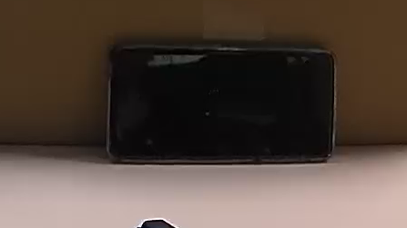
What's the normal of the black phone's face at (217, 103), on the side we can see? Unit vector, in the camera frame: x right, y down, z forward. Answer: (0.24, 0.04, -0.97)
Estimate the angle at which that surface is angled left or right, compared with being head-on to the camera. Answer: Right by 15 deg.
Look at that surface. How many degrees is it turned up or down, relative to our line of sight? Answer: Down by 1 deg.
